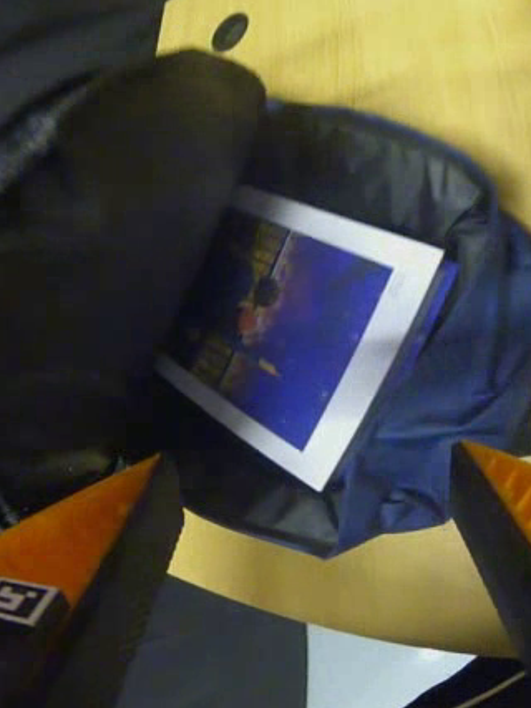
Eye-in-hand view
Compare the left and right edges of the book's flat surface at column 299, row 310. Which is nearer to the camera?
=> Right.
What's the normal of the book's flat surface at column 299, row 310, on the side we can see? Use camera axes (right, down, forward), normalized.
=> (-0.66, 0.04, -0.75)
